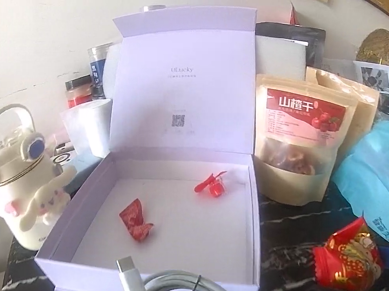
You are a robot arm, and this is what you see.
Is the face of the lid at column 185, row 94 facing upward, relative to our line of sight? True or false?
True
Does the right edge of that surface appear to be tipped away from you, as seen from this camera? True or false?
False
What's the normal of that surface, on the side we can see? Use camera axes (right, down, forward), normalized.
(-0.13, -0.14, -0.98)
